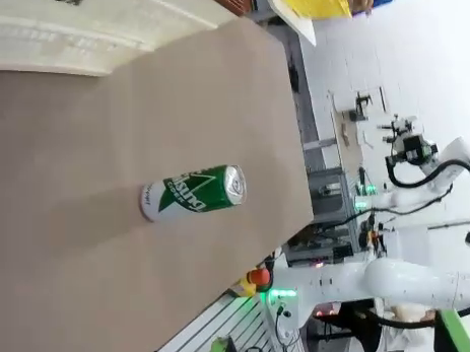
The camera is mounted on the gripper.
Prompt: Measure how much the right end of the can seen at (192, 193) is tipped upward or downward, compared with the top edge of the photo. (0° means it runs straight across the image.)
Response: 13° up

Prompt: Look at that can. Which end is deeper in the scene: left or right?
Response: left

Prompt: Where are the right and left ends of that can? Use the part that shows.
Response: (245, 182) and (140, 205)

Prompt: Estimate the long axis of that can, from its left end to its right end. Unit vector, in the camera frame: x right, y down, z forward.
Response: x=0.87, y=-0.18, z=-0.45

